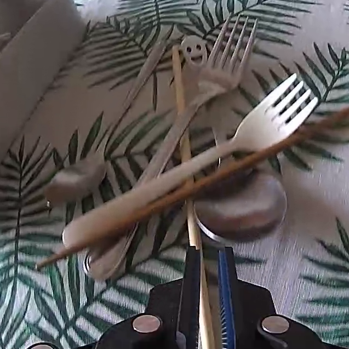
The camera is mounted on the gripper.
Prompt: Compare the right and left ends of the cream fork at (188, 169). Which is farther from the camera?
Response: the right end

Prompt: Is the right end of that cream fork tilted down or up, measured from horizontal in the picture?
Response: up

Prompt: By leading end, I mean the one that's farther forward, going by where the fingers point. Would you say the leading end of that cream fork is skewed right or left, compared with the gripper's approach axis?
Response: right

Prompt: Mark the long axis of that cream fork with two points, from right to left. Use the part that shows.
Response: (316, 98) and (61, 241)

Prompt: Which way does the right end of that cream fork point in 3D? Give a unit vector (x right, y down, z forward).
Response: (0.87, -0.49, 0.09)

